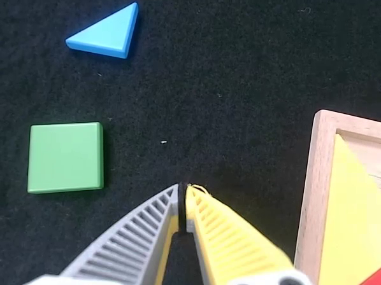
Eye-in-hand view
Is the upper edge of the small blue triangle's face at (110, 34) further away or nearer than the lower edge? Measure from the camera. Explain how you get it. Normal (right, down, forward): (0.05, -0.29, -0.95)
Result: further away
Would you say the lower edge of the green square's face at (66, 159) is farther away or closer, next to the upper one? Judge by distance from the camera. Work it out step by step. Normal (right, down, forward): (0.04, -0.25, -0.97)
Result: closer
